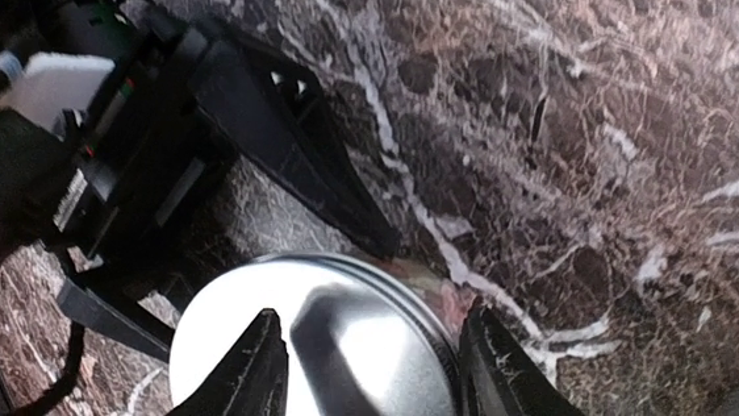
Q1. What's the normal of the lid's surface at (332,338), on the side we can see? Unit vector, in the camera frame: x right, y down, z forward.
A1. (-0.32, -0.01, -0.95)

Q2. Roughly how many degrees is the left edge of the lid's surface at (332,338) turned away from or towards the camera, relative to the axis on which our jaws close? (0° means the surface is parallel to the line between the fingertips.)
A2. 18 degrees away

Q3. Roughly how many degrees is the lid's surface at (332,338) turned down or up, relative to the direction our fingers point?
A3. 40 degrees up

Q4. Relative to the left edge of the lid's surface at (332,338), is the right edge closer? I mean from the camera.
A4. yes

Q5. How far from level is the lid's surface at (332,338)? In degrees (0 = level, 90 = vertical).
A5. 0 degrees

